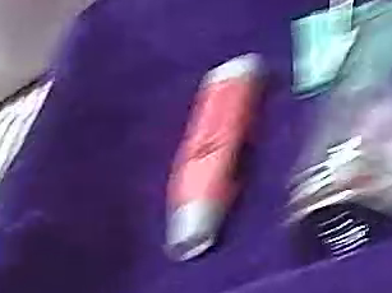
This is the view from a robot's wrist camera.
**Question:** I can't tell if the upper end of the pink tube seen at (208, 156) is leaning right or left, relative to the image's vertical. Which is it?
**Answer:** right

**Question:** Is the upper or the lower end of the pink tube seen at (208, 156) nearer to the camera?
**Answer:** lower

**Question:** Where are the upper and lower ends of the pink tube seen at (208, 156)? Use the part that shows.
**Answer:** (238, 51) and (183, 262)

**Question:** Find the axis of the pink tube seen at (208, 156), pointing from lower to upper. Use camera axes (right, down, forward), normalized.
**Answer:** [0.15, -0.61, 0.78]

